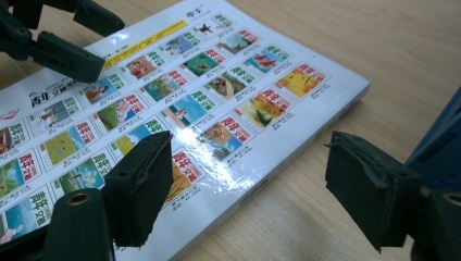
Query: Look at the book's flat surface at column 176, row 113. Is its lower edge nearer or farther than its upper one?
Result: Nearer
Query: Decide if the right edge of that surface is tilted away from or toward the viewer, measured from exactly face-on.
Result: Toward
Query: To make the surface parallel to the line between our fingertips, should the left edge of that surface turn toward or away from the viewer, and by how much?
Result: Turn it toward the viewer by 6 degrees
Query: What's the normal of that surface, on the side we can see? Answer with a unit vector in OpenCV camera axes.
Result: x=-0.09, y=-0.57, z=-0.82
